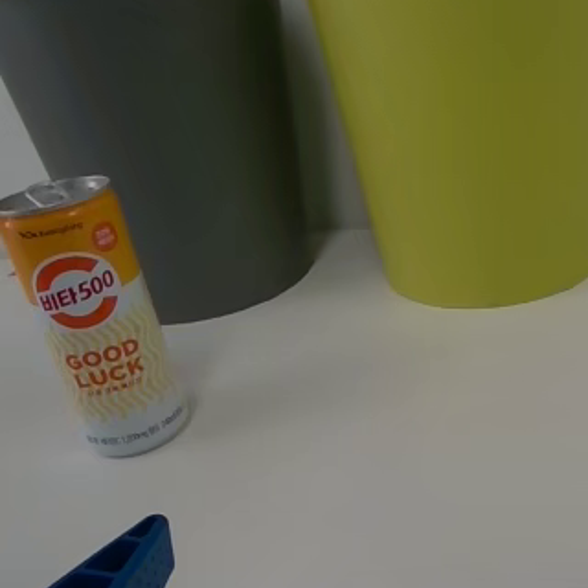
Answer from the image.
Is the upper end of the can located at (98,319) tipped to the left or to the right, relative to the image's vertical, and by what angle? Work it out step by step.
Ends: upper (52,180); lower (143,451)
Result: 19° left
